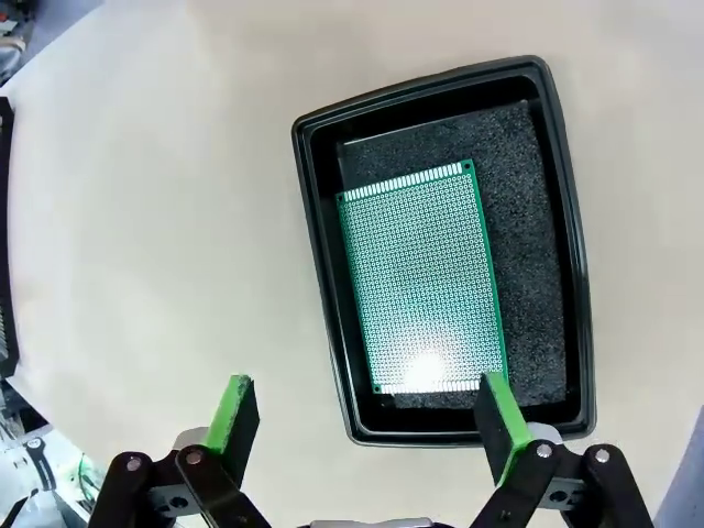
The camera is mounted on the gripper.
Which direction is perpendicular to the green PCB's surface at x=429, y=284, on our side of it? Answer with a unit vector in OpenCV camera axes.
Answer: [-0.41, 0.09, -0.91]
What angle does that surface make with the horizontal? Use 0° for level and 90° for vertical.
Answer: 1 deg
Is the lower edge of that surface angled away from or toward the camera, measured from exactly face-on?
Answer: Away
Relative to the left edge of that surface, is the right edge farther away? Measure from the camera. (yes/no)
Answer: No
